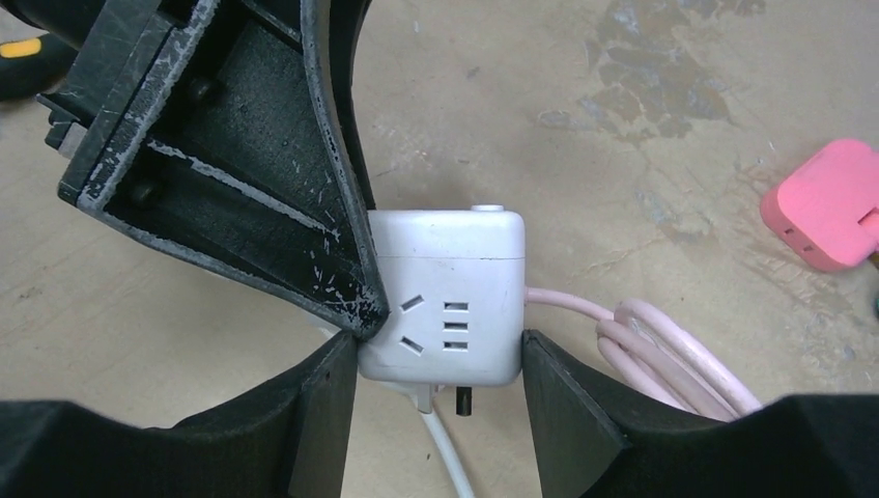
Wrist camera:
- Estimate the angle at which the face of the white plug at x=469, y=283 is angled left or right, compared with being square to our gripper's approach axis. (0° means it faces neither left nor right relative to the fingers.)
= 4° left.
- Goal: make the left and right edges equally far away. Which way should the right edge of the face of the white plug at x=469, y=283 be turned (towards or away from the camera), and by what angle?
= 0°.
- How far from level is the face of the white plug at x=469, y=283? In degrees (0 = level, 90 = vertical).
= 19°.
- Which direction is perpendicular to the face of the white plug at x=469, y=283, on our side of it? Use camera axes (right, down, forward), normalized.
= x=-0.06, y=0.07, z=-1.00
